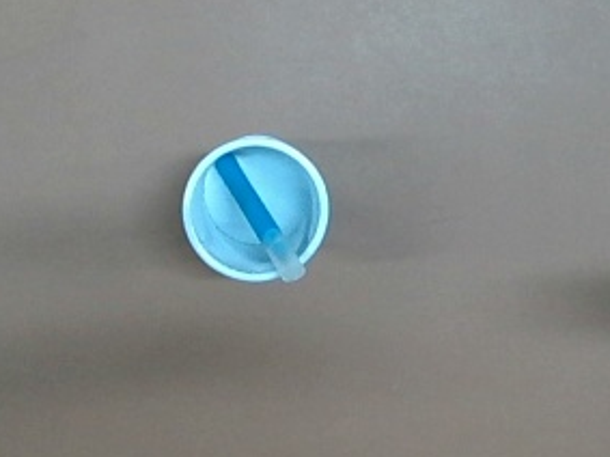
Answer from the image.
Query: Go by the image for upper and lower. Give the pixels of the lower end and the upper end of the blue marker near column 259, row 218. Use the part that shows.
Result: column 296, row 280 and column 222, row 156
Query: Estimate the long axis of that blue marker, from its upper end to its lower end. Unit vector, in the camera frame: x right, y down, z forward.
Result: x=0.41, y=0.64, z=-0.65
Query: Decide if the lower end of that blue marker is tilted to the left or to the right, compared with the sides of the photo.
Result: Right
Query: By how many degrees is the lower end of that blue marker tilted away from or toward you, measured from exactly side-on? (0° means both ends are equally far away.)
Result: Toward by 43°
